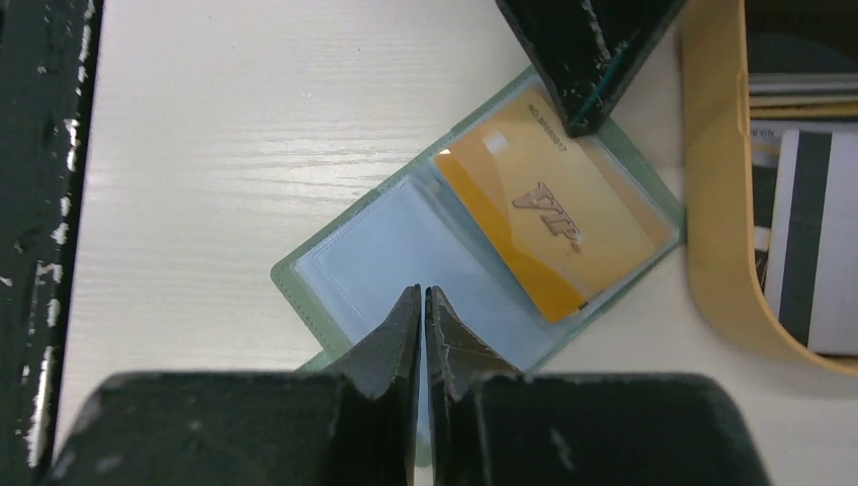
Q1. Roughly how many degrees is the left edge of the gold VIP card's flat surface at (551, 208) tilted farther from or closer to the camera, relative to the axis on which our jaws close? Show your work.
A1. Normal (right, down, forward): (0.00, -0.15, -0.99)
Line between the fingertips: (1.00, 0.00, 0.00)
Result: 0°

